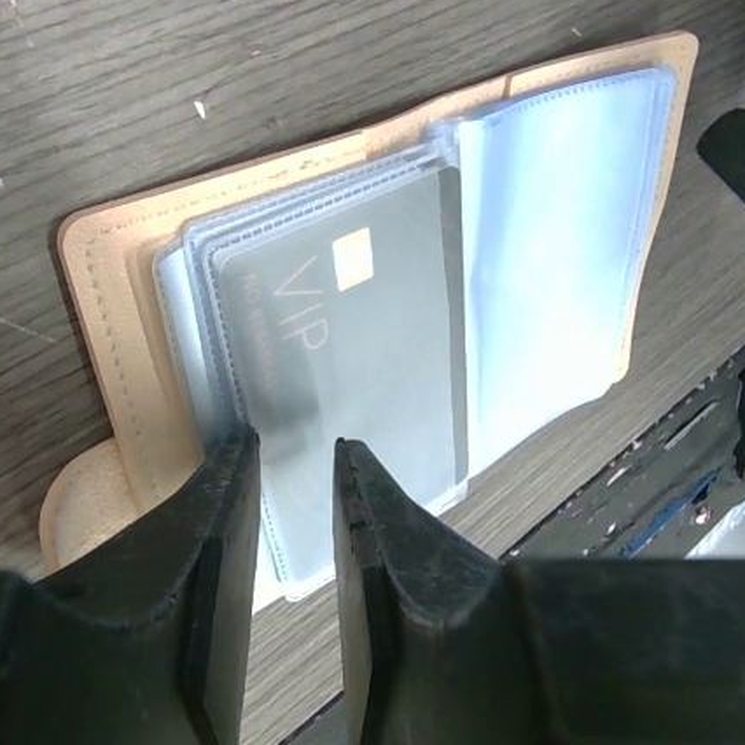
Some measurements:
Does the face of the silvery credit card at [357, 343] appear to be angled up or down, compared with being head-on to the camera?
Down.
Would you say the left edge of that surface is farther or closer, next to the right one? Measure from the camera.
Closer.
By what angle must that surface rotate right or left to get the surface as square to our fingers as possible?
Turn it 39° left.
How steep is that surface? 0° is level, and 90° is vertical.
1°.
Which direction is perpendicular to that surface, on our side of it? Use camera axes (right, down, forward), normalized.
x=0.66, y=0.38, z=-0.64
